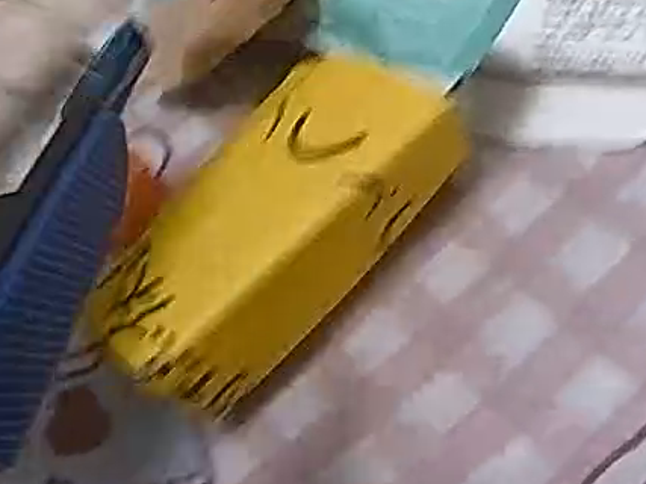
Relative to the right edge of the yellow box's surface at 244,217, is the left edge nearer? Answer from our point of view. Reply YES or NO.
NO
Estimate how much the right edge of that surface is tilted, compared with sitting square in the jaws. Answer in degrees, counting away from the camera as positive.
-17
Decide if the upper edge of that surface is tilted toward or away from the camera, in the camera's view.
away
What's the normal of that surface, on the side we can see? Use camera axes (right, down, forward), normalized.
(-0.35, -0.53, -0.77)
